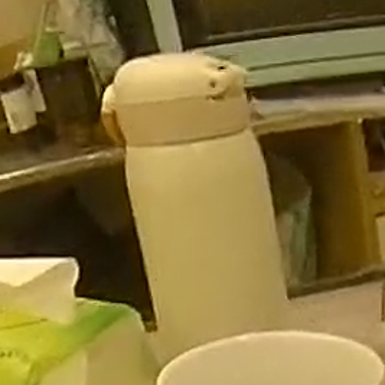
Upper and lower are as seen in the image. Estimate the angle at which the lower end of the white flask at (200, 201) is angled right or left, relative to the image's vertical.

Right by 11°

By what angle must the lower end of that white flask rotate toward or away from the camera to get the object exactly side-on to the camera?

Turn it toward the camera by 10°

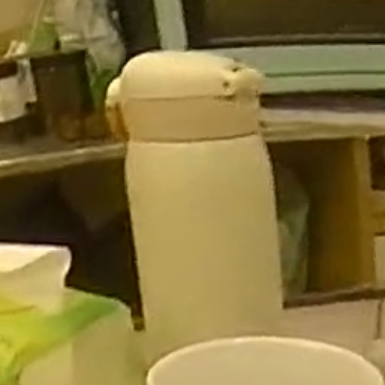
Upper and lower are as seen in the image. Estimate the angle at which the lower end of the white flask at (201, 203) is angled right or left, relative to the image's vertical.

Right by 6°

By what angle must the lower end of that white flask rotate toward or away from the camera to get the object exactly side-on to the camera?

Turn it toward the camera by 9°

